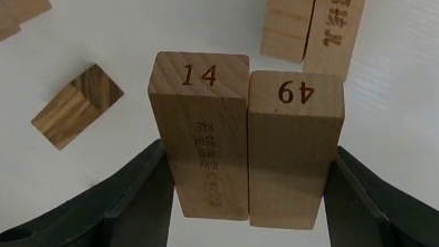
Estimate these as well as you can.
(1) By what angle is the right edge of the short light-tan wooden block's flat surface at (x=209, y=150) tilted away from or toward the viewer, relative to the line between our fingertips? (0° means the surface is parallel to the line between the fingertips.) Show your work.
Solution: Normal (right, down, forward): x=-0.14, y=0.78, z=-0.61
Line between the fingertips: x=1.00, y=0.00, z=-0.07
Result: Toward by 5 degrees.
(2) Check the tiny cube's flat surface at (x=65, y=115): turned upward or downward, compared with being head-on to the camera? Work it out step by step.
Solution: Normal (right, down, forward): x=-0.36, y=0.52, z=-0.77
Result: Down.
